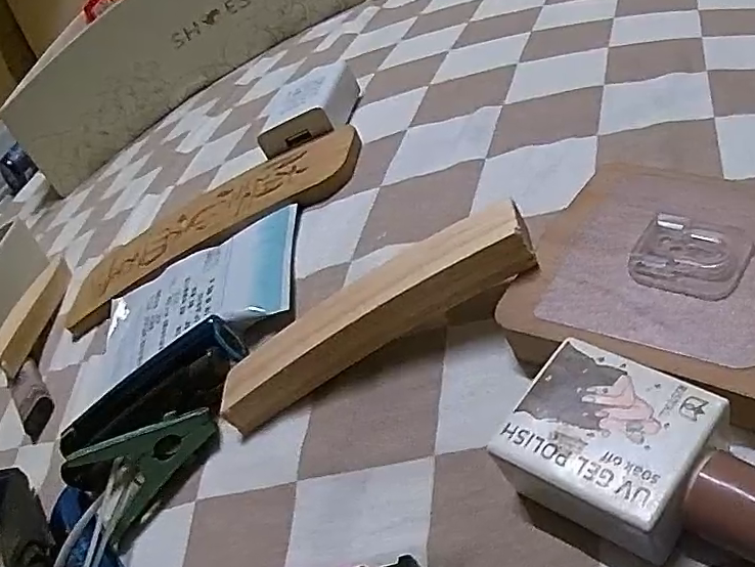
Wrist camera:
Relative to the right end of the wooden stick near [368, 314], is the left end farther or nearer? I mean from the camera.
Farther
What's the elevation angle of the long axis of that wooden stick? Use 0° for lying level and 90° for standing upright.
9°
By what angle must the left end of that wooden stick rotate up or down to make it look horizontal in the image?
Turn it up by 33°
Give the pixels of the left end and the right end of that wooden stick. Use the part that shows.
[224, 418] and [524, 226]
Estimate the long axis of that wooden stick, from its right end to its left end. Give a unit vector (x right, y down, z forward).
(-0.82, 0.48, 0.32)
